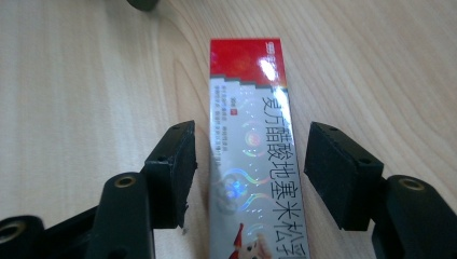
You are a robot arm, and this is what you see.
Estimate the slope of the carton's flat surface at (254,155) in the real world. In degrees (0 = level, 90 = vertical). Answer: 1 degree
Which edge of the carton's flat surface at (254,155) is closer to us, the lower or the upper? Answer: Lower
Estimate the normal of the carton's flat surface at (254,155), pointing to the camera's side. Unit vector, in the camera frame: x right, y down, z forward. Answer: [-0.02, -0.36, -0.93]
